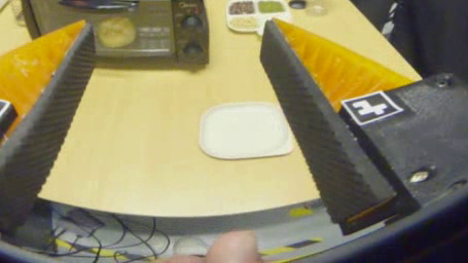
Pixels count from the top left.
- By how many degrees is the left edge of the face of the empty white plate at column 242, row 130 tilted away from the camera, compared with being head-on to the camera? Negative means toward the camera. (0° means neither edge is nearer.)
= -1
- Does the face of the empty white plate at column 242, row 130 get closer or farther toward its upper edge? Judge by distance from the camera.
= farther
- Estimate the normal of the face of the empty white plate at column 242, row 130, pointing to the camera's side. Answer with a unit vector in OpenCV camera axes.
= x=0.00, y=-0.53, z=-0.85
